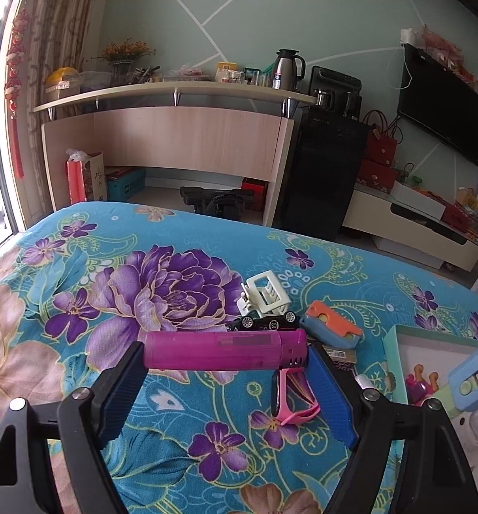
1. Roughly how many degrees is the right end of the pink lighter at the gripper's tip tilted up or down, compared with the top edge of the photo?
1 deg up.
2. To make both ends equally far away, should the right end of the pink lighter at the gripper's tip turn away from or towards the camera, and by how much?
Turn it 5 deg towards the camera.
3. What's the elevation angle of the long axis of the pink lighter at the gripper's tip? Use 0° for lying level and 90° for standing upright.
3 deg.
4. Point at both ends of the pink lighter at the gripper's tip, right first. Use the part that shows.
307,348 and 144,351
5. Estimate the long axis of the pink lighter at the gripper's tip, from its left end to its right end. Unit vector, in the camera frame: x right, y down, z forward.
x=0.99, y=0.01, z=0.14
